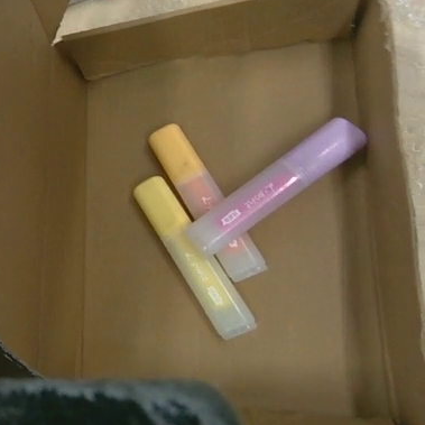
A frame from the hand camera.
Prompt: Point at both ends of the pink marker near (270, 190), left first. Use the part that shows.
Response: (196, 245) and (355, 126)

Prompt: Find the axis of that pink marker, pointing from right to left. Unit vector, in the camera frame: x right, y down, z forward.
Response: (-0.75, 0.64, -0.14)

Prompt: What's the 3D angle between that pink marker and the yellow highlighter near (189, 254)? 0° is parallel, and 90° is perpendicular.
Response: 80°.

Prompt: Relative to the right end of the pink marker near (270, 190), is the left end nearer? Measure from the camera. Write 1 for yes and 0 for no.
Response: 1

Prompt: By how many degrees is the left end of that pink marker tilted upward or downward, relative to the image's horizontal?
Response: Down by 37°.

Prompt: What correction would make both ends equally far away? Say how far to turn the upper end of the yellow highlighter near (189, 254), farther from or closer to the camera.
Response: Turn it closer to the camera by 5°.

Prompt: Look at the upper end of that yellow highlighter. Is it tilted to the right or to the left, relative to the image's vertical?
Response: Left.

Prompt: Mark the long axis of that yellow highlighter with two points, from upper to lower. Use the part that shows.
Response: (143, 181) and (241, 334)

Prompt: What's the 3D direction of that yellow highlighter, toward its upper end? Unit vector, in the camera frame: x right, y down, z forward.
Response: (-0.52, -0.85, 0.13)

